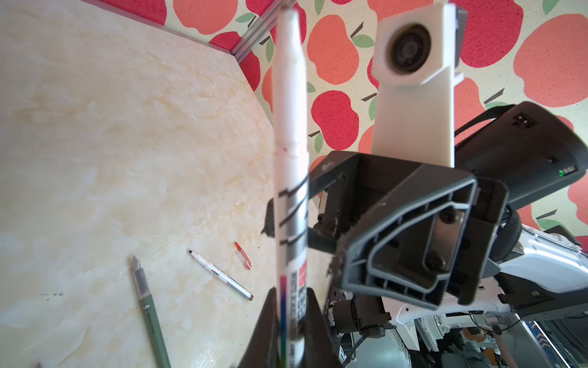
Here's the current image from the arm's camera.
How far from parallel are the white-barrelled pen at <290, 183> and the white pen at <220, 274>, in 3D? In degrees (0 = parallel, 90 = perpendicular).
39 deg.

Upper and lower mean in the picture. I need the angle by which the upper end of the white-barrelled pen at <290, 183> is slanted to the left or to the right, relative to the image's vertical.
To the left by 1 deg.

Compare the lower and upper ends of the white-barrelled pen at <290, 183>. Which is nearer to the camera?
The upper end.

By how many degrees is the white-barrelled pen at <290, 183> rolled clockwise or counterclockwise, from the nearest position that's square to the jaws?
Counterclockwise by 1 deg.

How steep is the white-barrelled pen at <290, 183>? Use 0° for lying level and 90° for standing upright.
32 deg.

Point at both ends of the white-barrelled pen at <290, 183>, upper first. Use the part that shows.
<288, 5> and <292, 367>

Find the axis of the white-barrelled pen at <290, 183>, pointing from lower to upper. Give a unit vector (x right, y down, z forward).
[-0.01, -0.95, -0.31]

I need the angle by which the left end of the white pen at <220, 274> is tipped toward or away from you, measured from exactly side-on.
Toward me by 25 deg.

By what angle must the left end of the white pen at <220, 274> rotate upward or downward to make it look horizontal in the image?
Turn it downward by 37 deg.

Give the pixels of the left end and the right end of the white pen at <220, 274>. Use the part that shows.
<188, 250> and <252, 299>

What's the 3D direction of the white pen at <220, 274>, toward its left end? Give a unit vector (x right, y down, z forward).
[-0.62, -0.68, -0.40]

